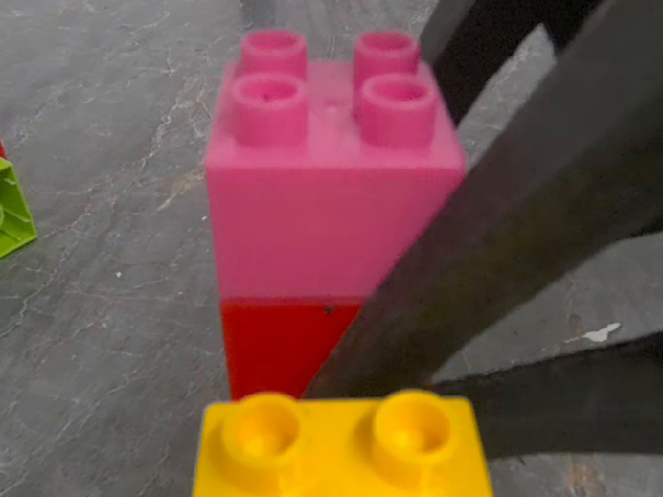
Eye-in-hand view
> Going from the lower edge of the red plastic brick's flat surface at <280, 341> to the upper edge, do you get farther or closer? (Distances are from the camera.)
Closer.
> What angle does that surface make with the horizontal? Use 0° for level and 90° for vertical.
89°.
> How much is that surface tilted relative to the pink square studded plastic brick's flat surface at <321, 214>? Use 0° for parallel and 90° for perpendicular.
4°.
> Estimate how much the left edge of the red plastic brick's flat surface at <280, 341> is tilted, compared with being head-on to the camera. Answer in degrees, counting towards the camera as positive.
1
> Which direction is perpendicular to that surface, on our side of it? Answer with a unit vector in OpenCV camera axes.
(0.07, 0.56, -0.83)
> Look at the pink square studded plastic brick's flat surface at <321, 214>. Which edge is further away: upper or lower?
The lower edge.
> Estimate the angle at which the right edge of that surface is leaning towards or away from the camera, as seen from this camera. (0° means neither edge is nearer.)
1° away from the camera.
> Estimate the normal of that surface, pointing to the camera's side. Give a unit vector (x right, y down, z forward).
(0.03, 0.52, -0.85)
